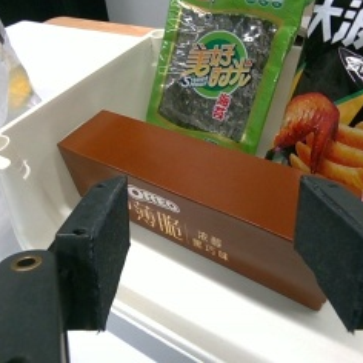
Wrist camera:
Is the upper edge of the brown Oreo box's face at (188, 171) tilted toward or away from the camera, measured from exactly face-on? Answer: away
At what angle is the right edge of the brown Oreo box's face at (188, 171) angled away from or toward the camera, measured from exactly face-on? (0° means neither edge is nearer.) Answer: 7° toward
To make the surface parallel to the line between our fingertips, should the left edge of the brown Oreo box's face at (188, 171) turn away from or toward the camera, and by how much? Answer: turn it 5° toward the camera
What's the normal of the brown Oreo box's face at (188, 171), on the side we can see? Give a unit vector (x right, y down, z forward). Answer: [-0.10, -0.70, -0.71]
